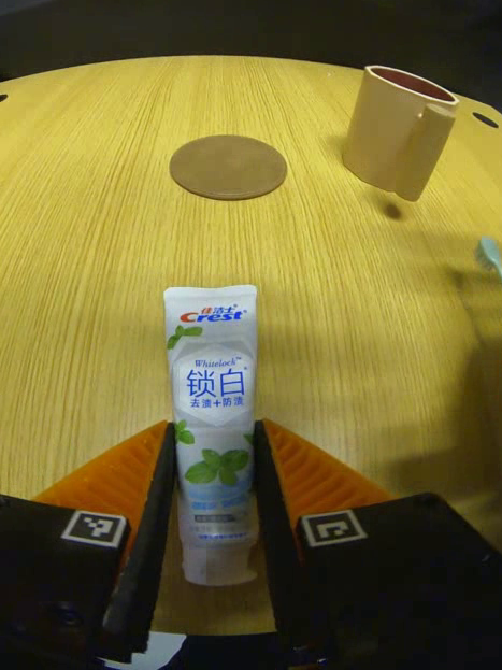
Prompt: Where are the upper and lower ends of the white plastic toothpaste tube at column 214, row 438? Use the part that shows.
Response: column 213, row 286 and column 216, row 586

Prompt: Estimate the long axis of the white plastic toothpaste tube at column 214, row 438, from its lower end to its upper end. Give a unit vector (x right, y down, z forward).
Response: (0.00, -1.00, -0.05)

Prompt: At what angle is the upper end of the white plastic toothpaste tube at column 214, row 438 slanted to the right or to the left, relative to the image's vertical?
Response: 0°.

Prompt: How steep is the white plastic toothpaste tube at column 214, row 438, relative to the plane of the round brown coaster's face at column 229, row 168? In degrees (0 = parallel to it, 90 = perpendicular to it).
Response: 25°.

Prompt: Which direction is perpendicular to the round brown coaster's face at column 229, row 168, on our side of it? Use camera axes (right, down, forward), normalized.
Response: (0.10, -0.37, -0.92)

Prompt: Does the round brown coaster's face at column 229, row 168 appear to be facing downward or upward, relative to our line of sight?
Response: Upward.

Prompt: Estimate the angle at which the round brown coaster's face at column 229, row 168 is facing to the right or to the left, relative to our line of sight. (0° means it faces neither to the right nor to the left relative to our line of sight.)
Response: To the right by 4°.

